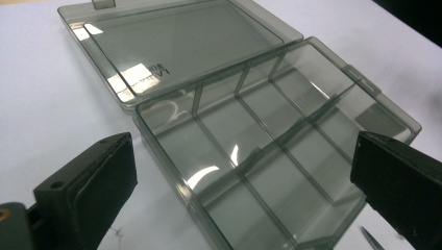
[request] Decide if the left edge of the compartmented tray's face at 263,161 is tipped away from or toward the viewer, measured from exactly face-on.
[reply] Toward
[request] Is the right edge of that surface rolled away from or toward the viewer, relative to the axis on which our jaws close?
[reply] Away
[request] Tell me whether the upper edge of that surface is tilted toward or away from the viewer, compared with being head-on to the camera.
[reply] Away
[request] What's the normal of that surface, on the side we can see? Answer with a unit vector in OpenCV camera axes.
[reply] x=0.25, y=-0.52, z=-0.82
